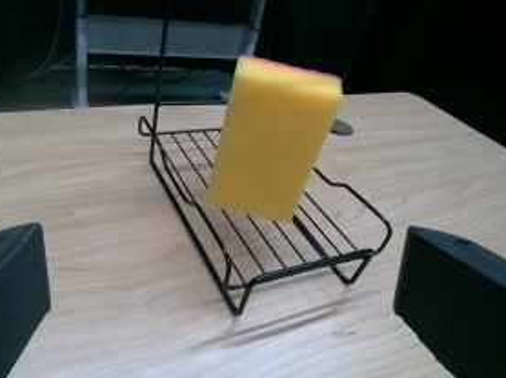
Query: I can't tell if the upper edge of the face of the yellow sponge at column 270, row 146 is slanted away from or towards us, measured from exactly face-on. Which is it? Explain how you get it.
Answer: Normal (right, down, forward): x=-0.02, y=0.56, z=-0.83
Result: Towards.
